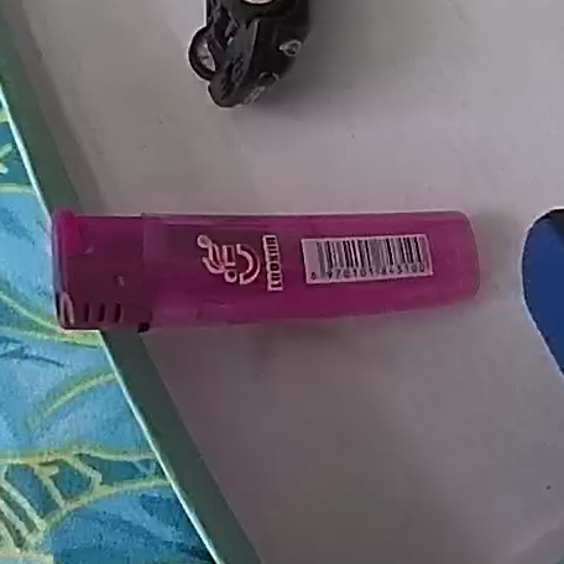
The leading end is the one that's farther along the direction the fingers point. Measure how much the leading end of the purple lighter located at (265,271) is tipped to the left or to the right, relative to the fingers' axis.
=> 74° right
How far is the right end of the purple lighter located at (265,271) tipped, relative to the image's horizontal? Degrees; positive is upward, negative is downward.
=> 2
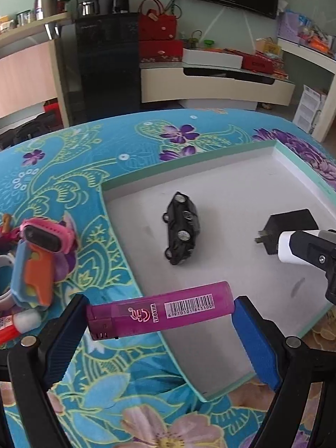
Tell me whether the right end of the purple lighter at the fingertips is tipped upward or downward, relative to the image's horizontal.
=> up
